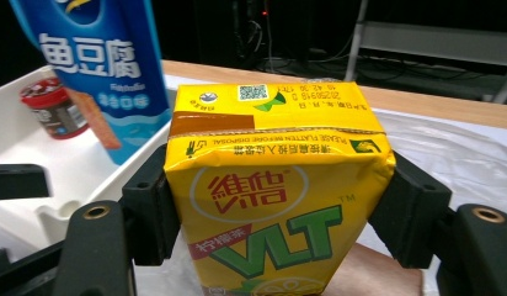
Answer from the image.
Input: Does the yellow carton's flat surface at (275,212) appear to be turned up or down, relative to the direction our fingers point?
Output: Down.
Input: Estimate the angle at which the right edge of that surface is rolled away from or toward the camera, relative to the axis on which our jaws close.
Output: Away by 2 deg.
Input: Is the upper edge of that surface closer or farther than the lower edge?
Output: Closer.
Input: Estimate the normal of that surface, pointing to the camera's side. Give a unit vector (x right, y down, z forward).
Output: (0.05, 0.64, -0.77)
